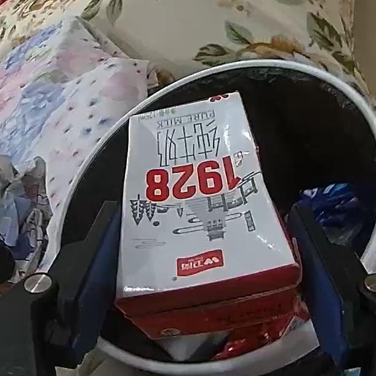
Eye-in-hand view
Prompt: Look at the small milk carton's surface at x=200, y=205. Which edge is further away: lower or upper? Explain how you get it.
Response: Normal (right, down, forward): x=-0.24, y=-0.65, z=-0.72
Result: The upper edge

